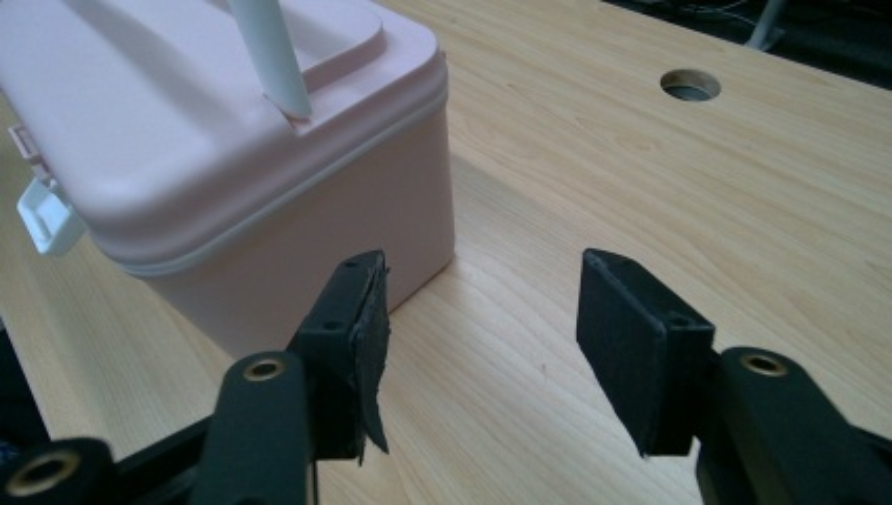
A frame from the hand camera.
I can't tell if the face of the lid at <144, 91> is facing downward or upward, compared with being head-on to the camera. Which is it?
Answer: up
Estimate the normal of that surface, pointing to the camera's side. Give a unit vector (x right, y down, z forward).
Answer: (-0.06, -0.58, -0.81)
